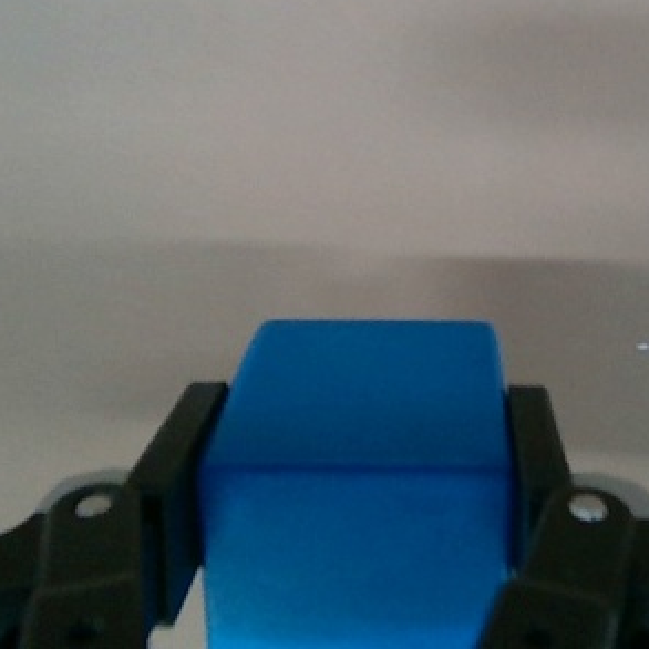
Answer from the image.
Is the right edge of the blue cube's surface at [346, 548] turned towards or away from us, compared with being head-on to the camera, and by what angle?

6° towards

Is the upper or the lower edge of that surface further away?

Lower

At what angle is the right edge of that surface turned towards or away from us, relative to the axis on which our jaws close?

1° towards

